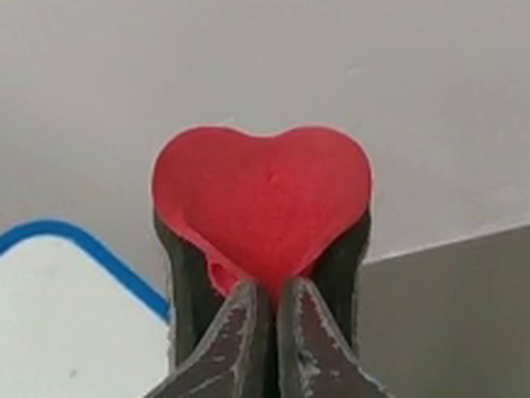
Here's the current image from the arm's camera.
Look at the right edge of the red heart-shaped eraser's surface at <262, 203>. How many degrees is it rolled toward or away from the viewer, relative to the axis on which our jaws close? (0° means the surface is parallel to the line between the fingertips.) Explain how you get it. Normal (right, down, forward): [0.00, -0.41, -0.91]
Line between the fingertips: [1.00, 0.01, -0.02]
Result: away by 1 degree
